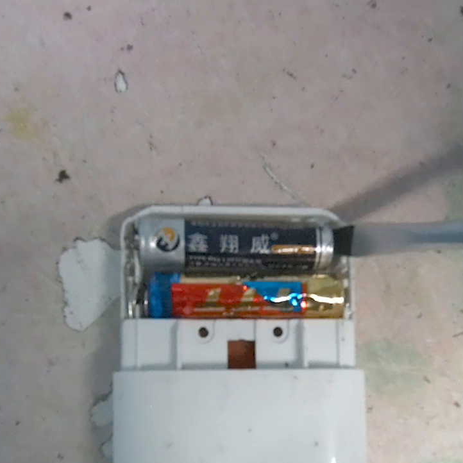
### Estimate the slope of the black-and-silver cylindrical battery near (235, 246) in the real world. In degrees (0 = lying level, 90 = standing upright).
0 degrees

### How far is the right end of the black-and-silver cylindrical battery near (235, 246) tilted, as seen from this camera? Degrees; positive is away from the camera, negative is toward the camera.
3

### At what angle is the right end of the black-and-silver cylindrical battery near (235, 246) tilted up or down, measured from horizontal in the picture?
2 degrees down

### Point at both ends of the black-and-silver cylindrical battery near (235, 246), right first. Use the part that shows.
(333, 250) and (137, 242)

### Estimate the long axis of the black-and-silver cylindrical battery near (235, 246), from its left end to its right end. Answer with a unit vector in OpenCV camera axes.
(1.00, 0.04, 0.05)

